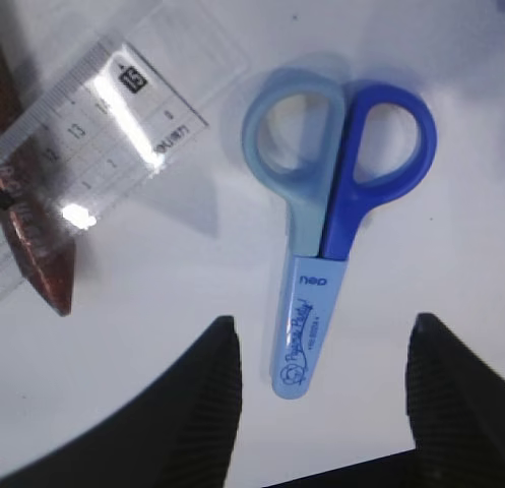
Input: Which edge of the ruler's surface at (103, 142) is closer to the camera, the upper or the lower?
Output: upper
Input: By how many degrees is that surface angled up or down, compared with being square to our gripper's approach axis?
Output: 8° down
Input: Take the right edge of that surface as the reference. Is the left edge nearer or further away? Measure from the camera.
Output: further away
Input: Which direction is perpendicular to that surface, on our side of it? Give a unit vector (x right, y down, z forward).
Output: x=-0.13, y=0.57, z=-0.81
